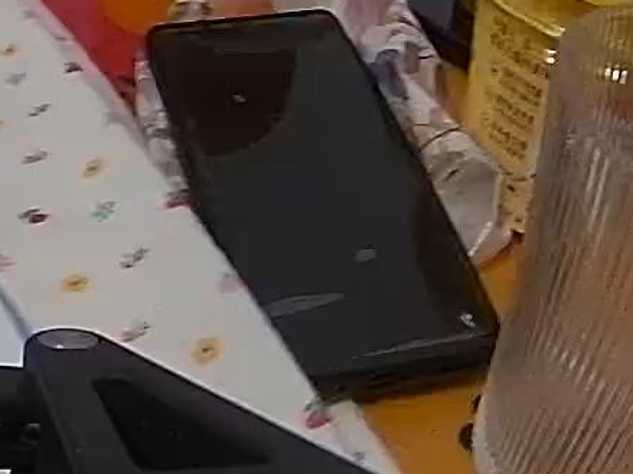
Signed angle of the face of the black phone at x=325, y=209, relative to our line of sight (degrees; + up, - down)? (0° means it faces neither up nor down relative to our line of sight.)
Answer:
51
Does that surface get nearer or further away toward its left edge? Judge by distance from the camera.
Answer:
Nearer.
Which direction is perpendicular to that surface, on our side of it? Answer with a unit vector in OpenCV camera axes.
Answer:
[0.19, -0.75, -0.63]
